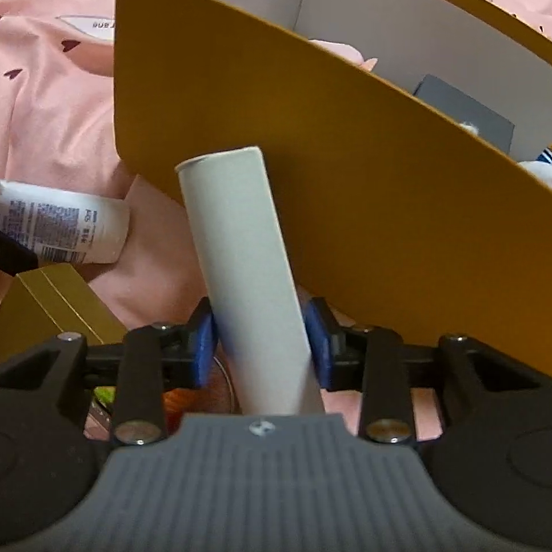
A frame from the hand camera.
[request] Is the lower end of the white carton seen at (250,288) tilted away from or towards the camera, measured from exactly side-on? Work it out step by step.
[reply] Ends: lower (284,423); upper (218,151)
Axis, upper to lower (right, down, forward): x=0.23, y=0.97, z=0.12
Result: away from the camera
